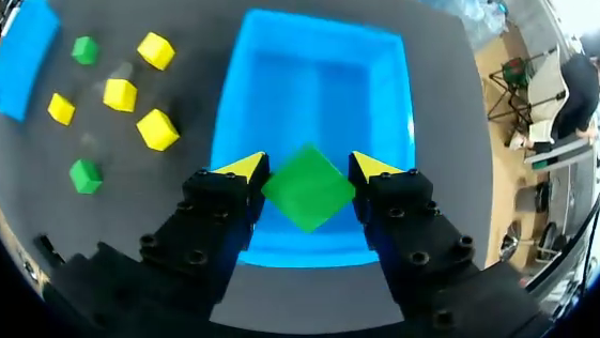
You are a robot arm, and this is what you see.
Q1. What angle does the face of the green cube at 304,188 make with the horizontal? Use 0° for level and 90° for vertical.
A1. 9°

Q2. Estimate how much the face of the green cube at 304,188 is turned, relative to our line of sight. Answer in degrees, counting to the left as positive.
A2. -1

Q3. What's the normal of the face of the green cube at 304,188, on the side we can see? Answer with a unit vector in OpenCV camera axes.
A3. (-0.01, 0.04, -1.00)

